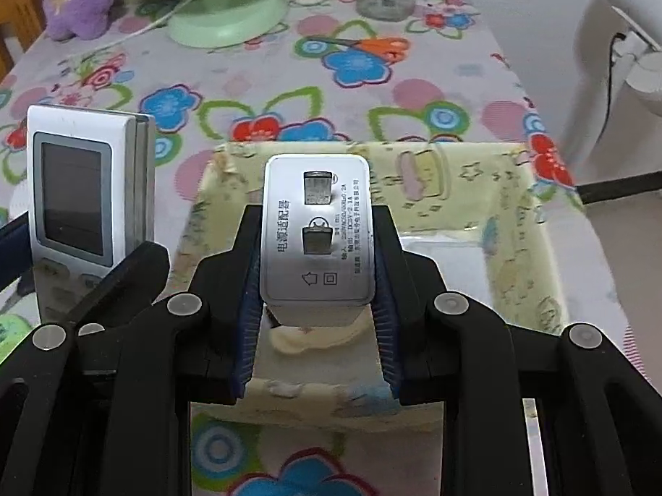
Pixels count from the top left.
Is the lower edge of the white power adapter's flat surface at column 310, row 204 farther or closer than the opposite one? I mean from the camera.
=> Closer.
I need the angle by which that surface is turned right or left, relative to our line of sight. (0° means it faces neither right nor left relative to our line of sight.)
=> 3 degrees left.
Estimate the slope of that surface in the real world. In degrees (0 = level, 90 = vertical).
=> 19 degrees.
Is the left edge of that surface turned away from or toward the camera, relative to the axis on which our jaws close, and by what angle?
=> 3 degrees away.
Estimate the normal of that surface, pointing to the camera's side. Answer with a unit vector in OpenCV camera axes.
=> (-0.01, -0.24, -0.97)
